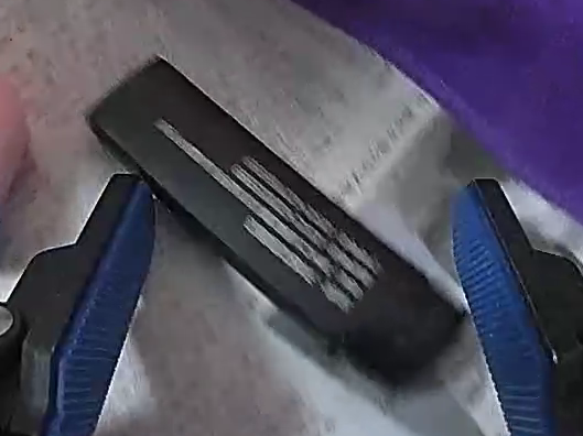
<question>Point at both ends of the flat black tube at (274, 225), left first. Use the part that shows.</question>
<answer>(119, 78) and (435, 362)</answer>
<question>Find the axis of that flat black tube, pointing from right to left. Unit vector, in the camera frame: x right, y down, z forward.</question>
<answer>(-0.73, -0.66, 0.15)</answer>
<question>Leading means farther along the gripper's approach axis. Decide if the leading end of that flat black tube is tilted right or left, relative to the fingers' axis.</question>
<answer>left</answer>
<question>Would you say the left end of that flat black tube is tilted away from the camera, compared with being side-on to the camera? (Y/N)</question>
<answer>Y</answer>
